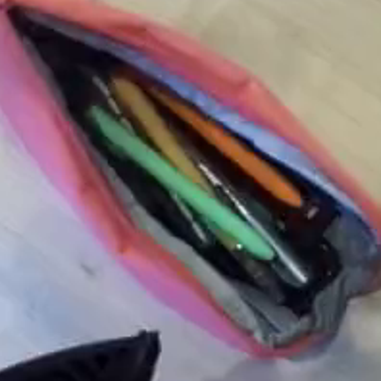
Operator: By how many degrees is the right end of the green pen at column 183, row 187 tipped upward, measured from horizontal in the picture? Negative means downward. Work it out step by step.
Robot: Ends: right column 273, row 258; left column 87, row 111
Result: -38
